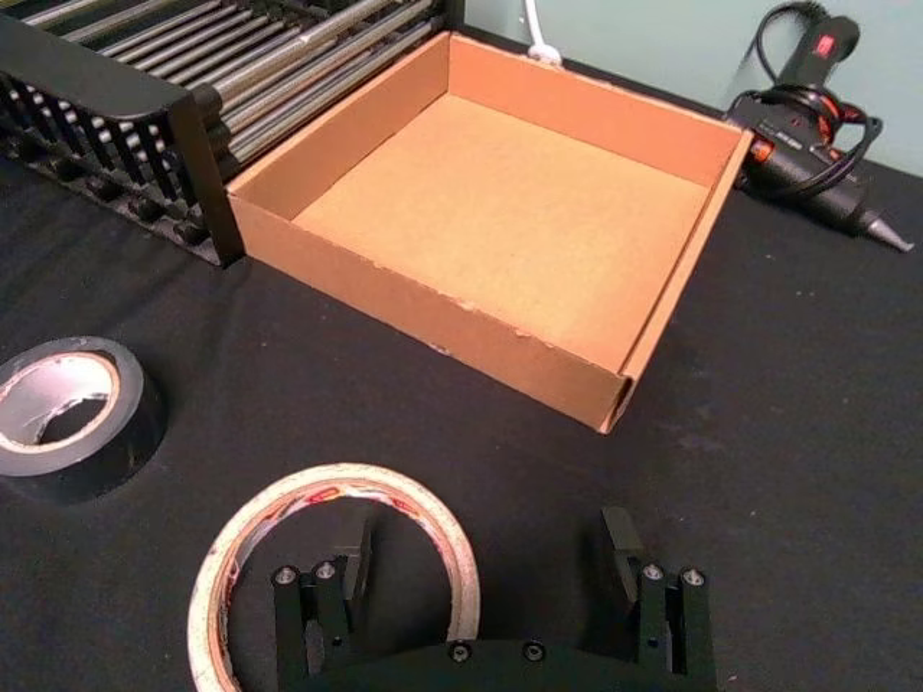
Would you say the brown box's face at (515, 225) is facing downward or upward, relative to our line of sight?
upward
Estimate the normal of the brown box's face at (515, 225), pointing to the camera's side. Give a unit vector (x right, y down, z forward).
[0.05, -0.61, -0.79]
